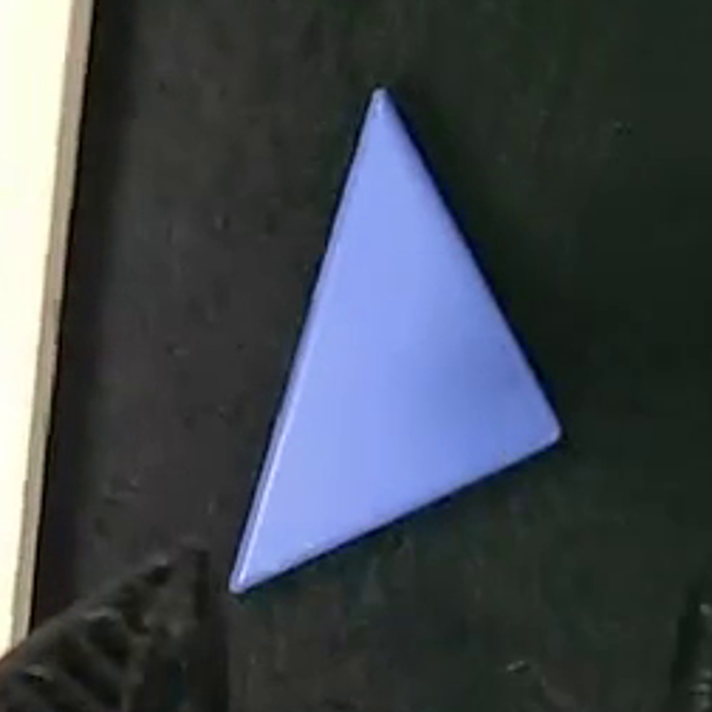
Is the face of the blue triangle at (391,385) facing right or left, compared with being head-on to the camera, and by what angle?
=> 0 deg
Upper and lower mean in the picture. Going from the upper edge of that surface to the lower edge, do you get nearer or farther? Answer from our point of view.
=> farther
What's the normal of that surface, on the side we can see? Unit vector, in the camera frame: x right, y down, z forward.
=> [-0.03, 0.19, -0.98]
